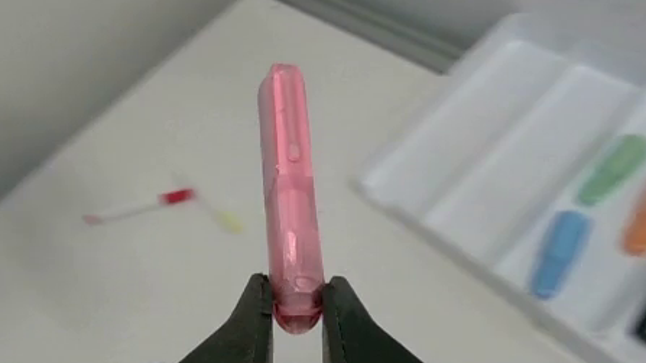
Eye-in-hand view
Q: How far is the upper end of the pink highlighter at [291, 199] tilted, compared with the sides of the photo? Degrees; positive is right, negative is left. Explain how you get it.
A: Ends: upper [280, 64]; lower [302, 333]
Result: -5
